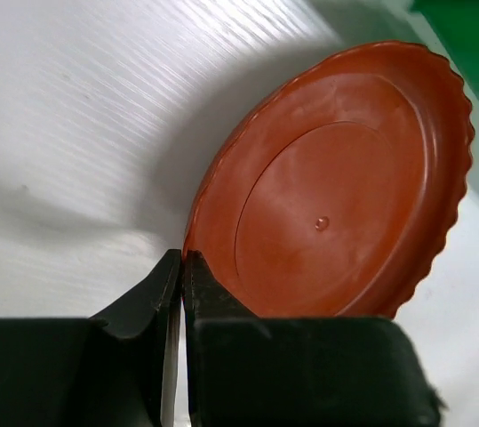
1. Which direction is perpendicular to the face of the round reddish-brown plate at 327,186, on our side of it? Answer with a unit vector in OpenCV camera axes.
x=0.49, y=0.38, z=-0.78
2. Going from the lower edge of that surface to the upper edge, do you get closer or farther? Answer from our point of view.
closer
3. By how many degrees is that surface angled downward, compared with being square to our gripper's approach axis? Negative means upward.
-25
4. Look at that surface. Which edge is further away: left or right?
right
